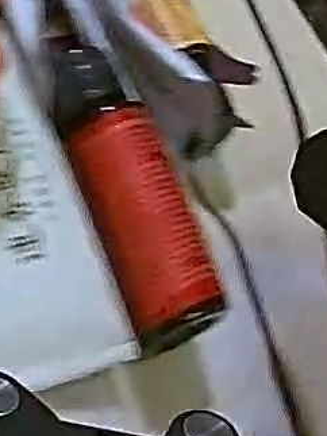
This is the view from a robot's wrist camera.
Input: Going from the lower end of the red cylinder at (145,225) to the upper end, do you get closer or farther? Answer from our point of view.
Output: Farther
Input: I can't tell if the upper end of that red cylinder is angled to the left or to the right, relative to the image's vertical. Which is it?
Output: To the left
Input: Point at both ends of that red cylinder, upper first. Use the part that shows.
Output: (101,111) and (182,341)
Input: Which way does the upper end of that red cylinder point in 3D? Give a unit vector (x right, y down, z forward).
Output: [-0.39, -0.86, 0.32]
